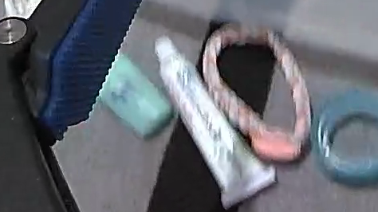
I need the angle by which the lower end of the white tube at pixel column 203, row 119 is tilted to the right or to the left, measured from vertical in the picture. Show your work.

Ends: lower column 253, row 196; upper column 158, row 38
Result: 31 degrees to the right

